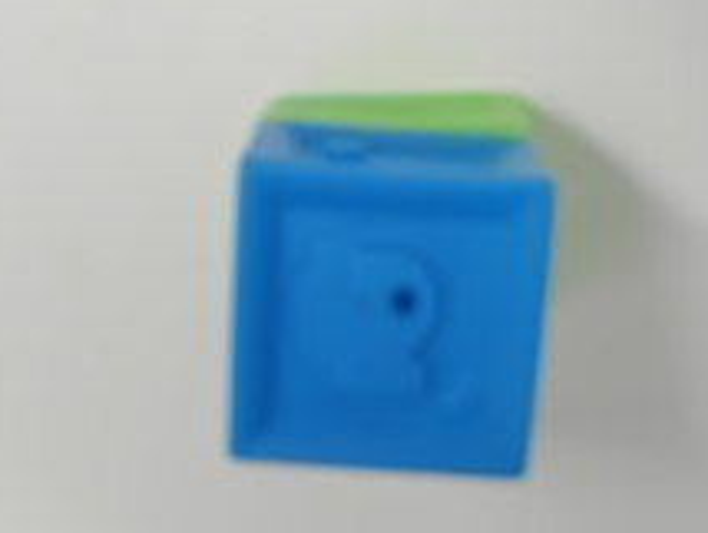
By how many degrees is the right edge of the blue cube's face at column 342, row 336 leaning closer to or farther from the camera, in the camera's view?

0 degrees.

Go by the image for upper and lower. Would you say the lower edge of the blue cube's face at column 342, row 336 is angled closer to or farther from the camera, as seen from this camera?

Farther from the camera.

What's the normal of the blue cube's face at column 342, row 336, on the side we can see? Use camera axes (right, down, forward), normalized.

[0.01, 0.13, -0.99]

